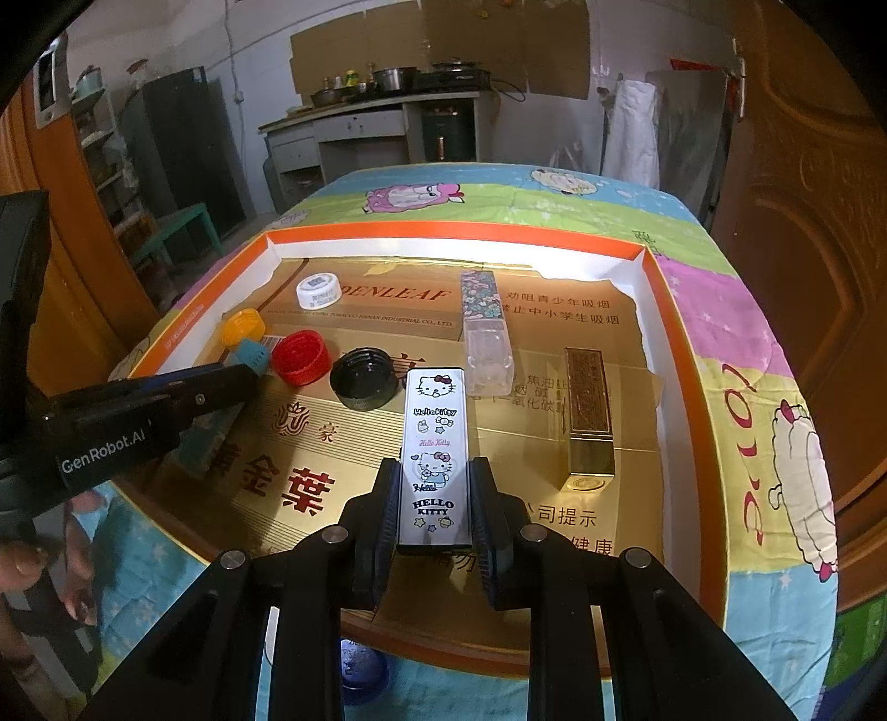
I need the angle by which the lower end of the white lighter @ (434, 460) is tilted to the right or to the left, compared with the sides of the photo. 0°
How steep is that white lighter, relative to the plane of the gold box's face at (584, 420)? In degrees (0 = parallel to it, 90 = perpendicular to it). 4°
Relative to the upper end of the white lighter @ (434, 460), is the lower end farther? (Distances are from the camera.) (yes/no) no
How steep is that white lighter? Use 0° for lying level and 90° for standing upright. 0°
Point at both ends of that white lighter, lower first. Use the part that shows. (435, 552) and (434, 367)
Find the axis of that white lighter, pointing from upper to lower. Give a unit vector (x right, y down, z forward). x=0.02, y=0.72, z=-0.69
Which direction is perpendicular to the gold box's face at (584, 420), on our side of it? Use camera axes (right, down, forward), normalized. x=-0.08, y=-0.64, z=-0.76
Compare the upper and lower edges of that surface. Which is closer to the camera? the lower edge
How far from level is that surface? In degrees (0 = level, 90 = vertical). 4°
